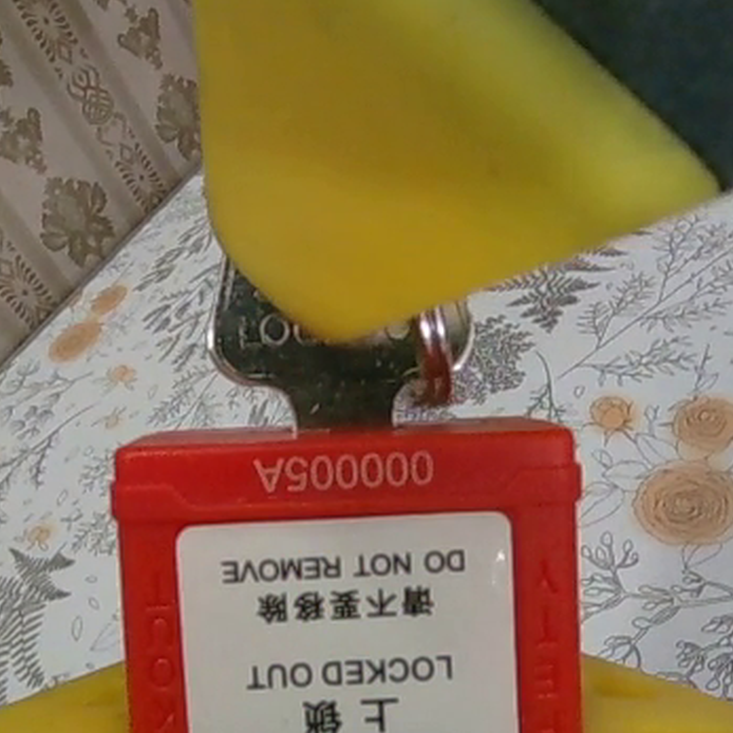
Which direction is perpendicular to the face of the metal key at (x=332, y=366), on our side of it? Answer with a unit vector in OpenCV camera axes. x=-0.03, y=0.18, z=-0.98
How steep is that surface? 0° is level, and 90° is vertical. 58 degrees.
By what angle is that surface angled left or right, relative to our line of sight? 4 degrees left.
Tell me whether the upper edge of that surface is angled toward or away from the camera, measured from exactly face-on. Toward the camera.
